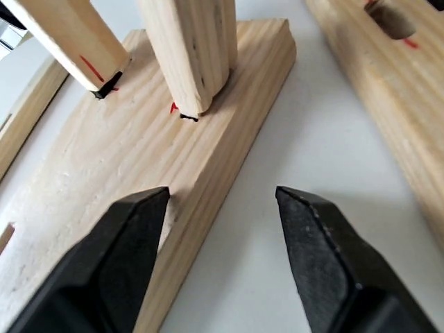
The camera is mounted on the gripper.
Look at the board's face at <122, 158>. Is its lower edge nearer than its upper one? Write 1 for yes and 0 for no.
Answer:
1
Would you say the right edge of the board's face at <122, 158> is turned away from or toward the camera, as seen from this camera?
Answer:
toward the camera
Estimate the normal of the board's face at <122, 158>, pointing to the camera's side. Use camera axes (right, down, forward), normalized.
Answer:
x=-0.31, y=-0.44, z=-0.84
